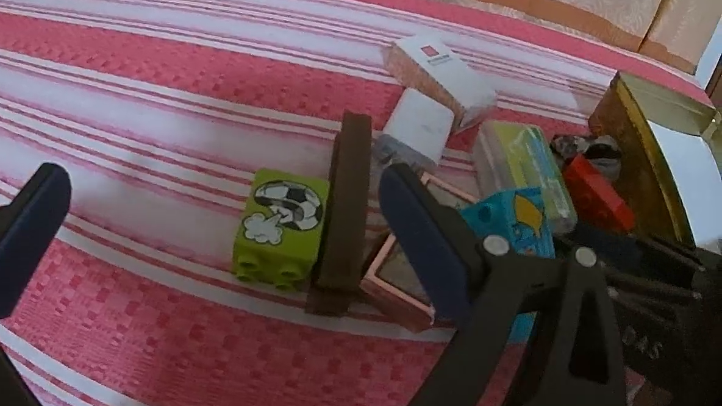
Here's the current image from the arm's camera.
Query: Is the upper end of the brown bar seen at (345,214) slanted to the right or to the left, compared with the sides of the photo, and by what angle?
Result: 6° to the right
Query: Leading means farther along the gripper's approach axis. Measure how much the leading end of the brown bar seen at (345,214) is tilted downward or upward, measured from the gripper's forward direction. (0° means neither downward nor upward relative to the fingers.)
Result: 24° upward
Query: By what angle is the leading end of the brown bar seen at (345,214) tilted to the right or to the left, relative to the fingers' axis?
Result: 18° to the right
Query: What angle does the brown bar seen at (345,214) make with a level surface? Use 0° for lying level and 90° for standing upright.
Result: 3°
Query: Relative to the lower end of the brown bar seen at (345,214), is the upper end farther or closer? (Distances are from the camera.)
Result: farther
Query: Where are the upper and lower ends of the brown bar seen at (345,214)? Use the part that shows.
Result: (353,112) and (330,315)
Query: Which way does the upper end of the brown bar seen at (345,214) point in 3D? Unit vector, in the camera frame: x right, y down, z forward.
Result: x=0.04, y=-0.86, z=0.51
